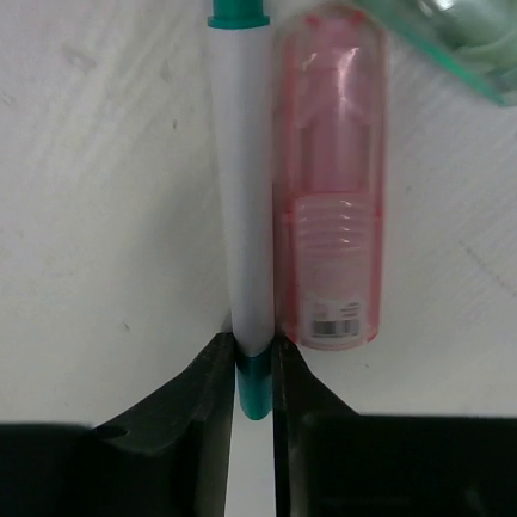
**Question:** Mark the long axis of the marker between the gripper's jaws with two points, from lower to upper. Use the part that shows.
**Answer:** 258,418 and 236,0

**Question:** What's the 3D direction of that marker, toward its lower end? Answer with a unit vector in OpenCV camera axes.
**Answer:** (0.03, 0.84, 0.54)

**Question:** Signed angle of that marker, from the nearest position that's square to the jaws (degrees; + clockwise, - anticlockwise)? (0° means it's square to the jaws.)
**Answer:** 0

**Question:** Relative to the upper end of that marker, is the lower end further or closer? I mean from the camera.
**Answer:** Further

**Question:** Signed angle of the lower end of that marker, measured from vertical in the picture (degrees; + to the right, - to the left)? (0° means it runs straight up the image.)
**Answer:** 3

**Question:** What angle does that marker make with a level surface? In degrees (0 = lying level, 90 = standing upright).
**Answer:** 2°

